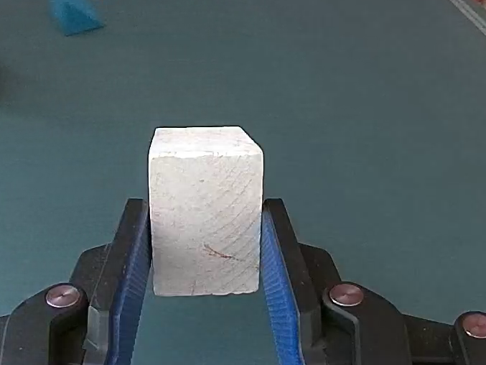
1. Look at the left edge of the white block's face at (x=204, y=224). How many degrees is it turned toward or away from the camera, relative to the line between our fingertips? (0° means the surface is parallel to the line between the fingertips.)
Toward by 3 degrees
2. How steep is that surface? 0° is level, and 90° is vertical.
51 degrees
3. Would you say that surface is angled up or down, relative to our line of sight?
Down
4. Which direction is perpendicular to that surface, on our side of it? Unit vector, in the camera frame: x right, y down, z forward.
(0.13, 0.28, -0.95)
